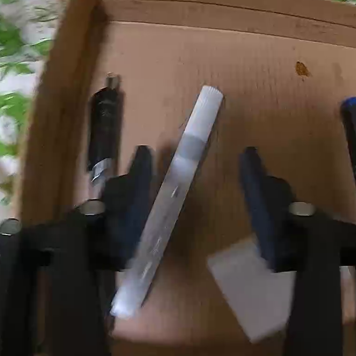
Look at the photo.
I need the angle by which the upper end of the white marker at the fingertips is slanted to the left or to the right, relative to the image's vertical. Right by 22 degrees
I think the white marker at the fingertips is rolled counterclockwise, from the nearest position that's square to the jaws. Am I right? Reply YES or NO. NO
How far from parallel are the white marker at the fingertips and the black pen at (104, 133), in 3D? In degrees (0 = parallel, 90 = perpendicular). 20 degrees
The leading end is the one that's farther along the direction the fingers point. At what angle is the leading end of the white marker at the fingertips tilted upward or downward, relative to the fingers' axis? Up by 46 degrees
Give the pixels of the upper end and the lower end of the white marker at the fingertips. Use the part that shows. (215, 87) and (120, 321)
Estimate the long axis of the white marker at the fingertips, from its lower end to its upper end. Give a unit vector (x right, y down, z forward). (0.36, -0.92, 0.12)
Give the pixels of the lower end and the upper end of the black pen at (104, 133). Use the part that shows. (99, 192) and (112, 75)
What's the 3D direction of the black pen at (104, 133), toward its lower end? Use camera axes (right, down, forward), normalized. (-0.02, 0.99, -0.13)
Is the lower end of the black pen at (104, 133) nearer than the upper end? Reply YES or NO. YES
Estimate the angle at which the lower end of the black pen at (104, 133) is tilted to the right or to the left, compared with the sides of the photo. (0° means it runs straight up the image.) Left by 6 degrees
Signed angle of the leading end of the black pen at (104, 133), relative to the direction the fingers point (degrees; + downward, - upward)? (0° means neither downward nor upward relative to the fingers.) -47
